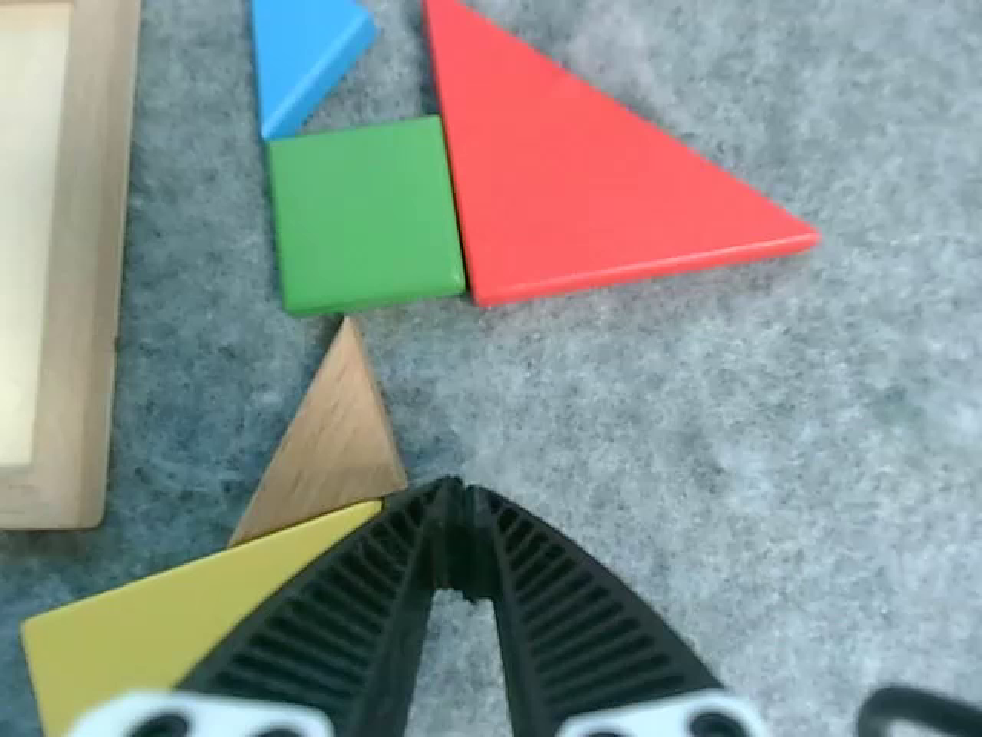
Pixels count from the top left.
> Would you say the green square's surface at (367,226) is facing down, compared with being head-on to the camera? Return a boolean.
False
